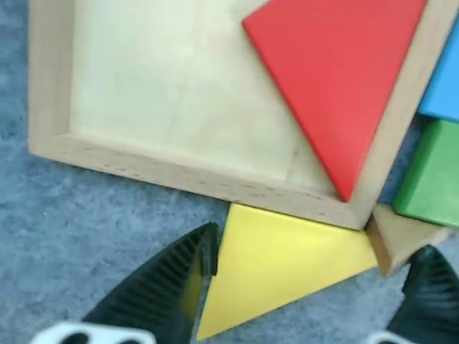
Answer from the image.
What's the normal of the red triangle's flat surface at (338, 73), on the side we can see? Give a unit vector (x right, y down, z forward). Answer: [-0.05, 0.34, -0.94]
